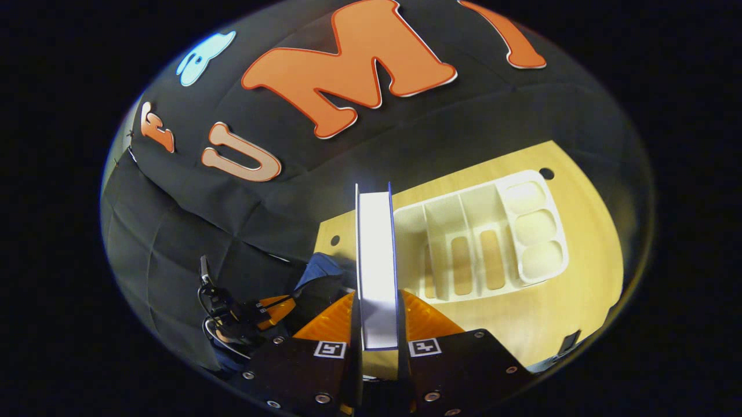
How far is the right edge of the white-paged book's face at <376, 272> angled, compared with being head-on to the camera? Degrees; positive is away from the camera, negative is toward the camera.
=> -2
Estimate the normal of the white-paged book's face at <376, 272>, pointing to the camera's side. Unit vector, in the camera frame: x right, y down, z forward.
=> (-0.07, -0.38, -0.92)
